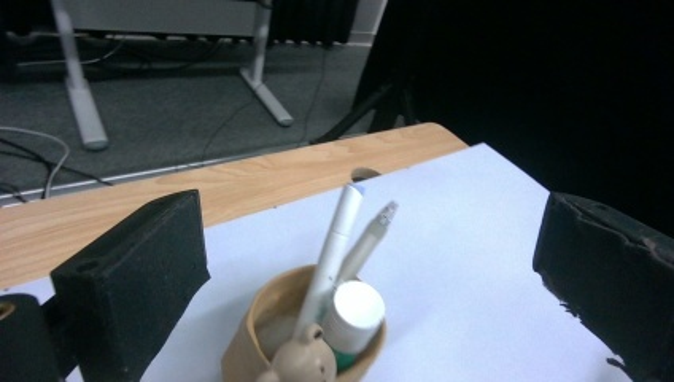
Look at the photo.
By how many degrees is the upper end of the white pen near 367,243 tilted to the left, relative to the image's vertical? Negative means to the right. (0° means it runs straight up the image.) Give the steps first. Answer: Ends: upper 395,203; lower 339,283
Result: -35
